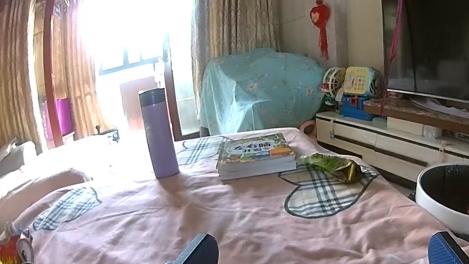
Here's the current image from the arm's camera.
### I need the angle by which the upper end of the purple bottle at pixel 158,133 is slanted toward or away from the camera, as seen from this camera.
7° toward.

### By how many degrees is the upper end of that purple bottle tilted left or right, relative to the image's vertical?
9° left.

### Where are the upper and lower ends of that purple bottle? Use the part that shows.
153,88 and 167,177

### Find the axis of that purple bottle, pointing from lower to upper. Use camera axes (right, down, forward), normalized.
x=-0.12, y=-0.98, z=-0.15

